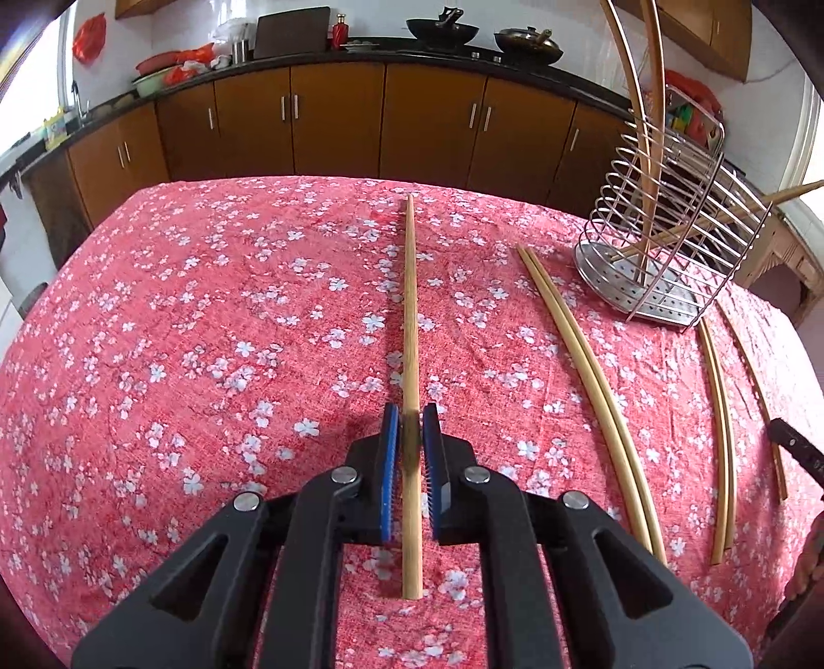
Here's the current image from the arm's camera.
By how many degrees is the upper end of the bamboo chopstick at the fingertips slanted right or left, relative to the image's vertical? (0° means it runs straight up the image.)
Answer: 0 degrees.
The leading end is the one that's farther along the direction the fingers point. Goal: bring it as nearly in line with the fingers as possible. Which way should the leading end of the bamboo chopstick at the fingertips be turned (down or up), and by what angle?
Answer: Turn it down by 36 degrees.
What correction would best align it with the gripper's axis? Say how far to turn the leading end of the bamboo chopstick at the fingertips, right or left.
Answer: 0 degrees.
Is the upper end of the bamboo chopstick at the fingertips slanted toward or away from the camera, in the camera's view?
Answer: Away.
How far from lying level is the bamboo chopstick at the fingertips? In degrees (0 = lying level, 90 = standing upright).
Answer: 0 degrees.
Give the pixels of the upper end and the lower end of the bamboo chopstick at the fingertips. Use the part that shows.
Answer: column 409, row 194 and column 412, row 599
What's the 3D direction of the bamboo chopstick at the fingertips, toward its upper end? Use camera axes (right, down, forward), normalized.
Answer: [-0.01, -0.78, 0.63]
